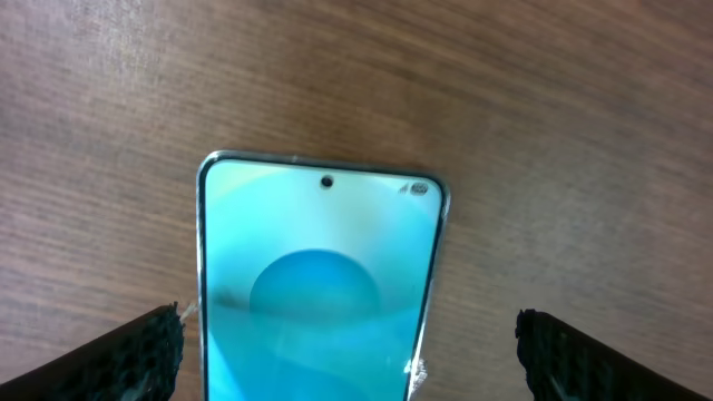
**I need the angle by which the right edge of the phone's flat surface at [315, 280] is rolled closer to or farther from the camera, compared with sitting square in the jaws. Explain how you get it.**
Normal (right, down, forward): x=0.06, y=0.29, z=-0.96
Line between the fingertips: x=1.00, y=0.01, z=0.00
Result: farther by 4°

